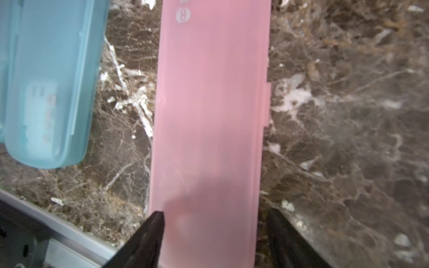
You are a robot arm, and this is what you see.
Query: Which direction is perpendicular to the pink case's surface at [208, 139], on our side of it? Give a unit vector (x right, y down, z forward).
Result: x=-0.18, y=-0.04, z=-0.98
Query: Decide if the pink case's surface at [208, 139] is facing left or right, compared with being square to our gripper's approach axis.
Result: Left
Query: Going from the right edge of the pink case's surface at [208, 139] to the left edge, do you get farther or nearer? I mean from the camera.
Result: Farther
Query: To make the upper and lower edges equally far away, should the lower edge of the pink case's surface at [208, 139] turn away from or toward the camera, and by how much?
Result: 0°
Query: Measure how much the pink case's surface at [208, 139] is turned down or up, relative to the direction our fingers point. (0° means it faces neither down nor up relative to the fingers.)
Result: Up by 28°
